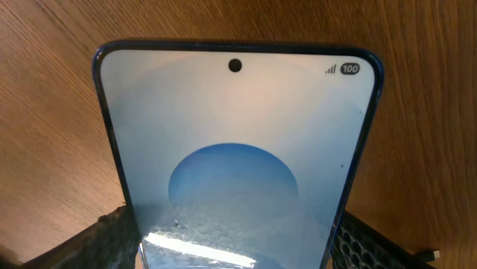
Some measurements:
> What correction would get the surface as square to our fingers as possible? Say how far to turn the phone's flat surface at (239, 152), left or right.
Turn it 2 degrees right
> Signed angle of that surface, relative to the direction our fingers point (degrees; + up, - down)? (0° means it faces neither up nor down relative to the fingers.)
0
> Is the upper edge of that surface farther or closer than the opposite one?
Closer
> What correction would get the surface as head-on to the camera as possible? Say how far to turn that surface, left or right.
Turn it 2 degrees right
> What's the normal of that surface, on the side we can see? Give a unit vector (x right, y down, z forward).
(-0.04, 0.43, -0.90)
